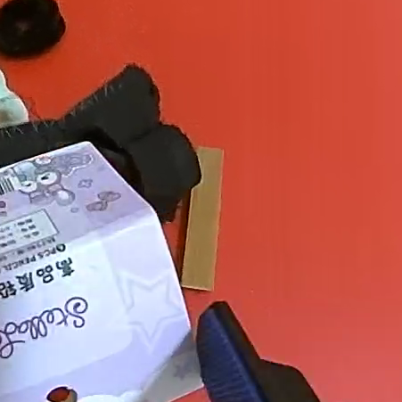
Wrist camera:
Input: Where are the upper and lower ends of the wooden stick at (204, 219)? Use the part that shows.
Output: (213, 148) and (194, 289)
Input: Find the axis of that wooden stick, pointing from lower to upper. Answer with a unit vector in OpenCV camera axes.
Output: [0.11, -0.85, 0.52]
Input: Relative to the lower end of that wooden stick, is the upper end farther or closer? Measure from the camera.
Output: Farther.
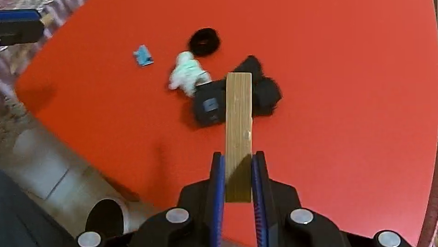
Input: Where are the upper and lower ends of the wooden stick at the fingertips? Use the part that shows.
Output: (238, 73) and (239, 202)
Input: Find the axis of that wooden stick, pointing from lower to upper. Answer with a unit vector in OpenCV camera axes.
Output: [0.01, -0.99, 0.15]
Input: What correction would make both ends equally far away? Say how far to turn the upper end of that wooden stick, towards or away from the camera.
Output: Turn it 6 degrees towards the camera.
